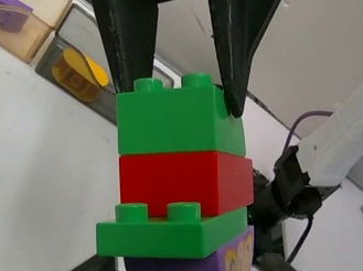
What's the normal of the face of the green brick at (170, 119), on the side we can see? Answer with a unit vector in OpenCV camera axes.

x=-0.27, y=-0.17, z=-0.95

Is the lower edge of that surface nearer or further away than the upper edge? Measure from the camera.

Nearer.

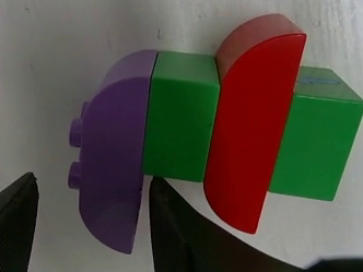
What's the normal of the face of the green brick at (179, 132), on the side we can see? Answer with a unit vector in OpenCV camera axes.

x=-0.06, y=0.40, z=-0.91

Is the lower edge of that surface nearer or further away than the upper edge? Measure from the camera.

Further away.

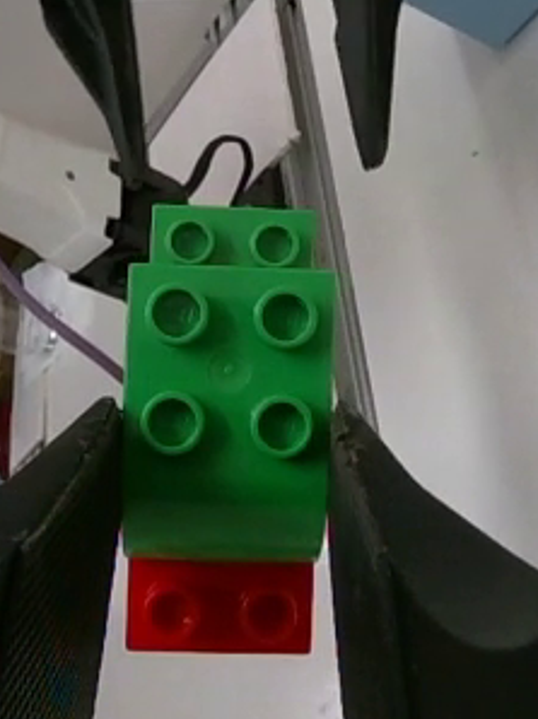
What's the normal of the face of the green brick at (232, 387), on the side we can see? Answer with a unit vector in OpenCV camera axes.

x=0.07, y=-0.04, z=-1.00

